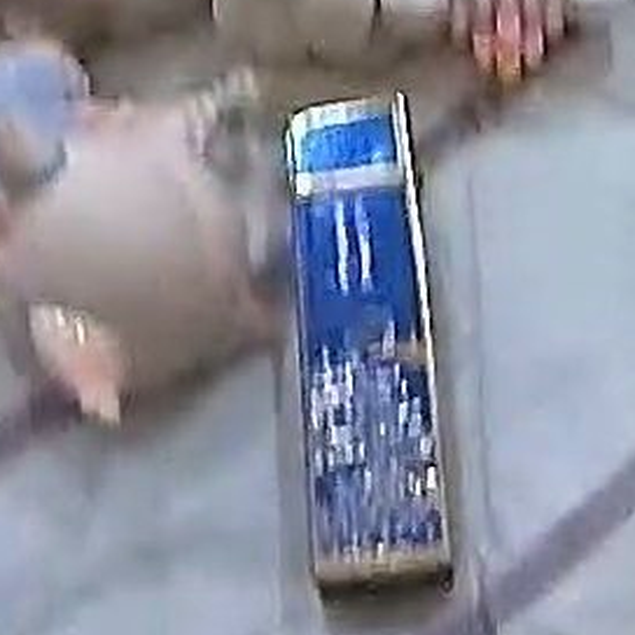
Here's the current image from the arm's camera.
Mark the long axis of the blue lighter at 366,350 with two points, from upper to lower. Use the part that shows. 345,101 and 380,598
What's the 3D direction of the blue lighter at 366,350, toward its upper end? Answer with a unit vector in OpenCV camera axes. (-0.06, -0.92, 0.39)
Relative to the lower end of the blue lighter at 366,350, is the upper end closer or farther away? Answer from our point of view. Farther away.
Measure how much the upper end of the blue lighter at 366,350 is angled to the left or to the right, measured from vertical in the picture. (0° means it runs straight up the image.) 4 degrees to the left.
